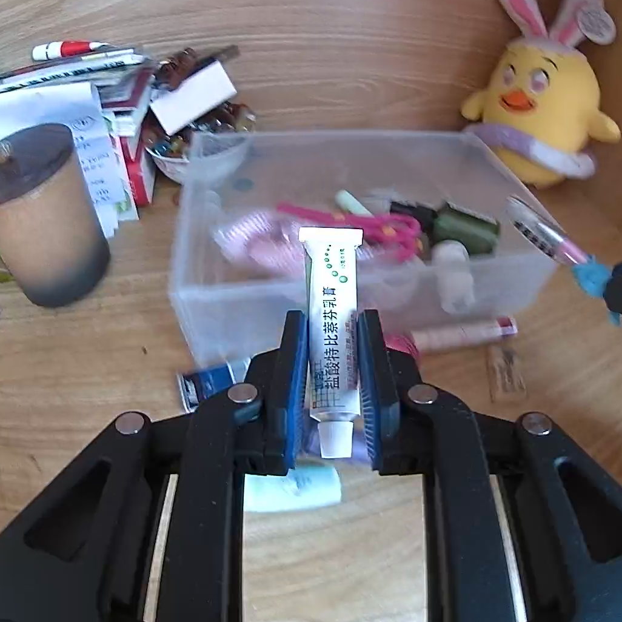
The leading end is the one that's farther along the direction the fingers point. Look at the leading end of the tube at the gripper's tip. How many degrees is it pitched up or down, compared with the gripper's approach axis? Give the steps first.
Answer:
Ends: upper (331,226); lower (335,459)
Axis, lower to upper (right, down, forward): x=-0.01, y=-0.99, z=0.10
Fingers: x=0.05, y=-0.47, z=0.88
Result: up by 56 degrees
